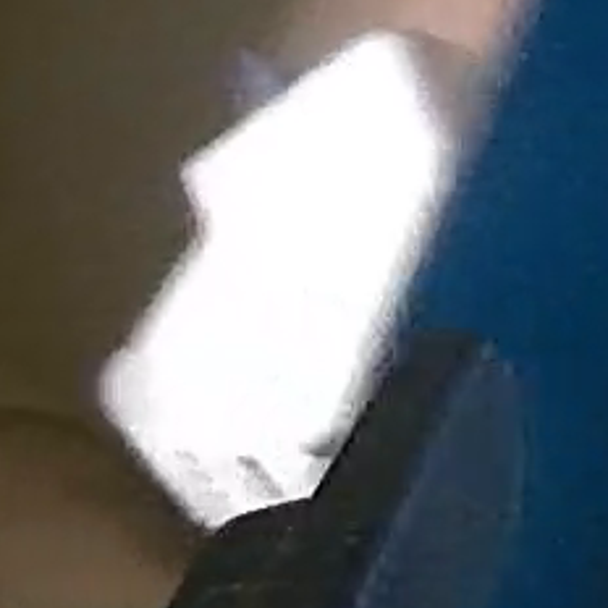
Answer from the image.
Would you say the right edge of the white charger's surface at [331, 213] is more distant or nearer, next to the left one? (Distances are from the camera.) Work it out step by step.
Normal (right, down, forward): (-0.59, -0.03, -0.80)
Result: nearer

